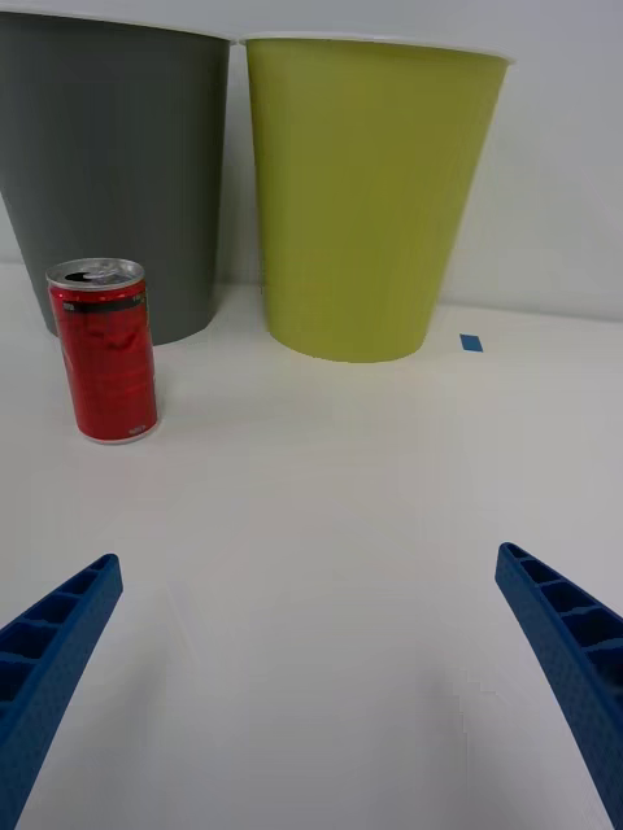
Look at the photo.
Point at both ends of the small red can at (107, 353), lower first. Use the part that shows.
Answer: (118, 442) and (95, 258)
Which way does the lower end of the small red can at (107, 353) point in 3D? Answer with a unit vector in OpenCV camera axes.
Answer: x=-0.10, y=0.84, z=0.54
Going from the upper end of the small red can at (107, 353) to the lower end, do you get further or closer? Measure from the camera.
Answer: further
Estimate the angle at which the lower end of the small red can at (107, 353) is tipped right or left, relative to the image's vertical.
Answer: right by 7°
